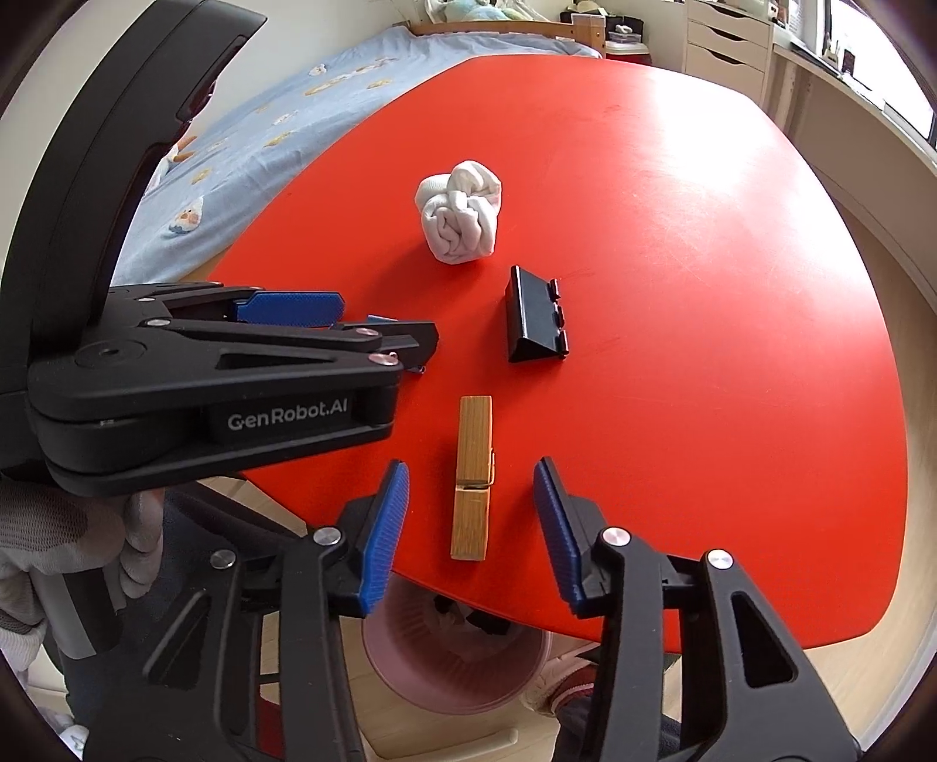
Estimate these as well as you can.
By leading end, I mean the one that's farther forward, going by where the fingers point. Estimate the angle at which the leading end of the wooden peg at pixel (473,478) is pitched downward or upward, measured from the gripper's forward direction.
52° up

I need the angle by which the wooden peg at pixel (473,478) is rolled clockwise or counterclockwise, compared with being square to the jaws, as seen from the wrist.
4° CW

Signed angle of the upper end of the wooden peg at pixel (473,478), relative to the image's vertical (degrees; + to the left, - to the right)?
-3

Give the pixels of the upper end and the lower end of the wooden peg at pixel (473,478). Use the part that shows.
(477,395) and (469,560)

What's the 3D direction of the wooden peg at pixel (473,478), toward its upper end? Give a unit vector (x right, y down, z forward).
x=0.05, y=-0.92, z=0.39

